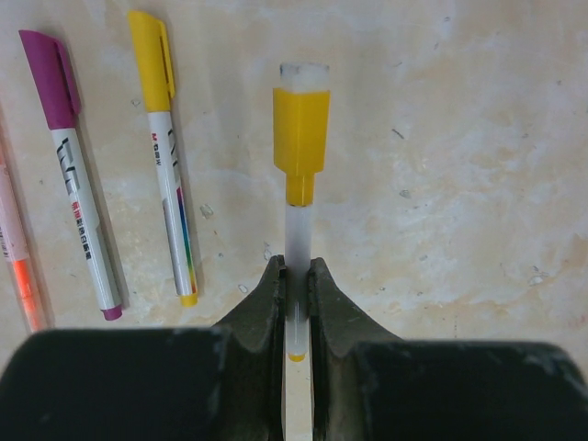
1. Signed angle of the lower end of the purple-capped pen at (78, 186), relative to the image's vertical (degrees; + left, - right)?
-14
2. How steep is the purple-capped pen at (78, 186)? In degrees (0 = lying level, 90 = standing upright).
1°.
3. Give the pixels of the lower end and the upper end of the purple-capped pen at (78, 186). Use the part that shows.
(111, 320) and (40, 31)
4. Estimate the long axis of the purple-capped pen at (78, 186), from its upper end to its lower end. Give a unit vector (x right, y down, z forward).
x=0.09, y=0.96, z=0.25
